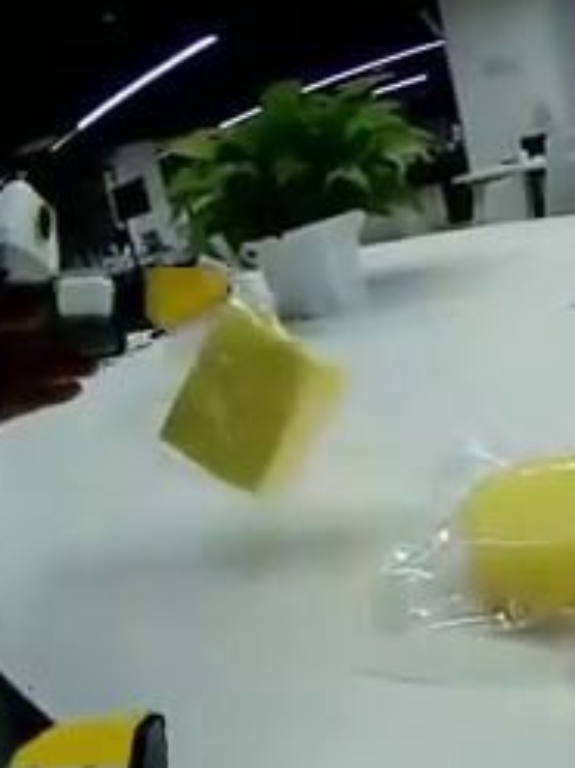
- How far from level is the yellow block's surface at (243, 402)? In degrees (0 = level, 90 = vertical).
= 67 degrees.
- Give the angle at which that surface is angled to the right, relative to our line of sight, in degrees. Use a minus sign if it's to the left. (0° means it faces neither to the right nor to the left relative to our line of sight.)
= -20
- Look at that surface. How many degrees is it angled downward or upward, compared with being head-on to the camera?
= 0 degrees.
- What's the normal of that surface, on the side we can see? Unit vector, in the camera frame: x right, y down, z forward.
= [-0.28, -0.02, -0.96]
